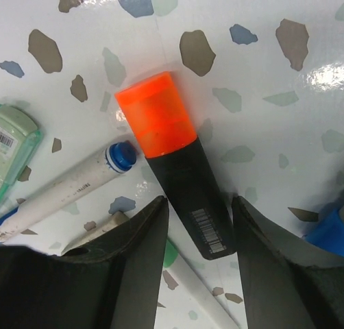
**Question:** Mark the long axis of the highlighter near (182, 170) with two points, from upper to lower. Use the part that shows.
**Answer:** (142, 80) and (222, 258)

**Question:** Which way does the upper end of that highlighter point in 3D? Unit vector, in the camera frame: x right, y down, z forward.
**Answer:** (-0.39, -0.85, -0.37)

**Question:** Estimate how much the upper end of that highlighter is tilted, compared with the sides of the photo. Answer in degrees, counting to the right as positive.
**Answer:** -24

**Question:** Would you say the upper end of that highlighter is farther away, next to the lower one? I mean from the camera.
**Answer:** no

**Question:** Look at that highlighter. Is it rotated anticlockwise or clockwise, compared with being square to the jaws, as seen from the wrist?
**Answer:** anticlockwise

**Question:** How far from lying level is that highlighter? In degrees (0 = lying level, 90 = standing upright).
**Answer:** 0 degrees

